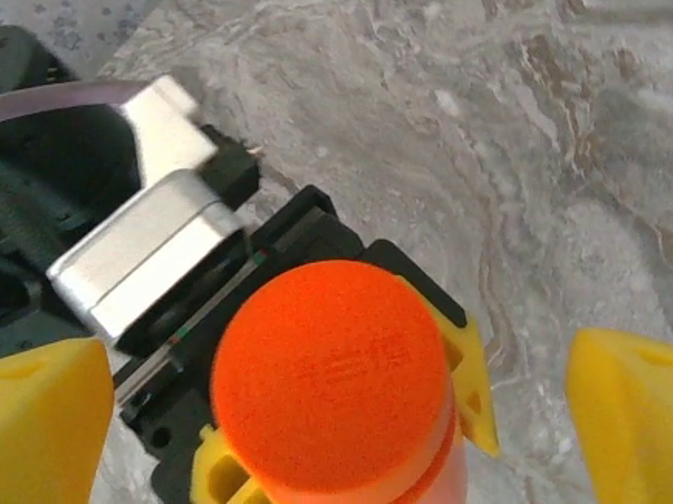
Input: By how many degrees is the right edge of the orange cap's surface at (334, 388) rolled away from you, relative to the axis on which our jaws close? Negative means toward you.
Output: -6
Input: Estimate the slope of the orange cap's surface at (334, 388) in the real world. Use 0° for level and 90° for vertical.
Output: 17°
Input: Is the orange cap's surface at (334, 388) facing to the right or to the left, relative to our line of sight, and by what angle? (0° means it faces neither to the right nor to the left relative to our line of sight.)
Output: left by 7°
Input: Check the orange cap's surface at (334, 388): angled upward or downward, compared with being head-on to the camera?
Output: up
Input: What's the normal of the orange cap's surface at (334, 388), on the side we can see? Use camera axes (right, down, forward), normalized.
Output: [-0.11, -0.52, -0.85]
